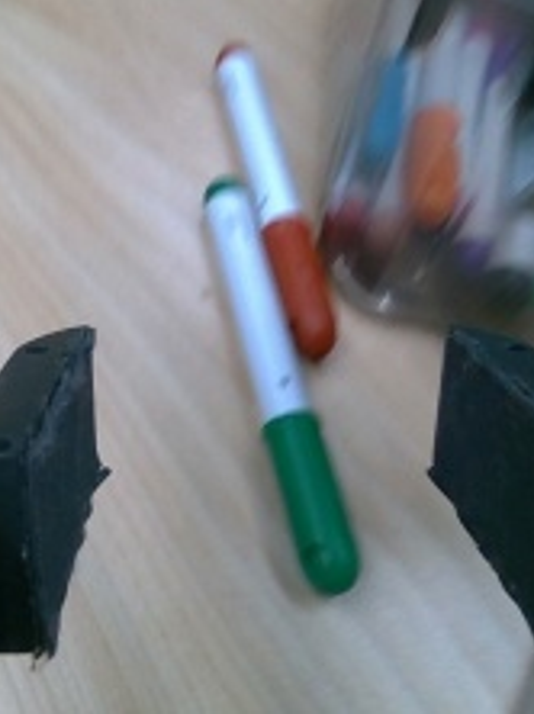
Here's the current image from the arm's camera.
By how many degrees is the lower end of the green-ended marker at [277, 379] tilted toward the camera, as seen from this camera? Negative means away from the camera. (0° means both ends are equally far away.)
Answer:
26
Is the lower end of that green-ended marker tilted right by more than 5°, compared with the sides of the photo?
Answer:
Yep
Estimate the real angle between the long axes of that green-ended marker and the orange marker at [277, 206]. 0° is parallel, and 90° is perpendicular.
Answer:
2°
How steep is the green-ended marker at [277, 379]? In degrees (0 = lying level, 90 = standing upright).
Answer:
1°
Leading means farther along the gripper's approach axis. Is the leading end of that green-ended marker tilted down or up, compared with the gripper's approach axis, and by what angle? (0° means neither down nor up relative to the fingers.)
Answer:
42° up
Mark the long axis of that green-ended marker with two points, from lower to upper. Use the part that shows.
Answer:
[339, 591] and [217, 179]
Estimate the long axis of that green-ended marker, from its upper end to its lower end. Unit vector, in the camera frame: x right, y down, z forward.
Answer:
(0.25, 0.87, -0.43)
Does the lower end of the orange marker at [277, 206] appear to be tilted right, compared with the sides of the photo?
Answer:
Yep
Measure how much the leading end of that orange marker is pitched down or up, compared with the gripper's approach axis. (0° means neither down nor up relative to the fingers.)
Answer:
41° up
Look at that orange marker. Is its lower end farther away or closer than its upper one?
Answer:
Closer
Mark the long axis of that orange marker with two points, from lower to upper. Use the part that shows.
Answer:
[325, 357] and [226, 46]
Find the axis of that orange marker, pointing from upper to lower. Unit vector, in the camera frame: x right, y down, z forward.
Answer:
(0.23, 0.86, -0.45)
